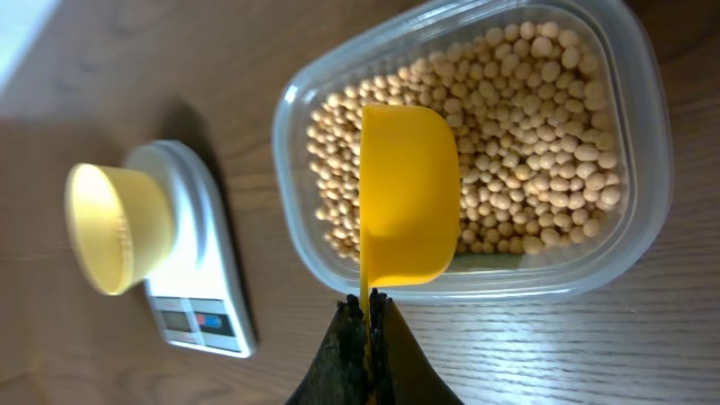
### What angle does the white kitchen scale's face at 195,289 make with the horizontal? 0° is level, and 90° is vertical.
7 degrees

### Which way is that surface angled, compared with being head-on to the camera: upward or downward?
Down

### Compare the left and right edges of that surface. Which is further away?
Left

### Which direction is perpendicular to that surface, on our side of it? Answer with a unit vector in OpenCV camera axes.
(-0.52, 0.26, -0.81)

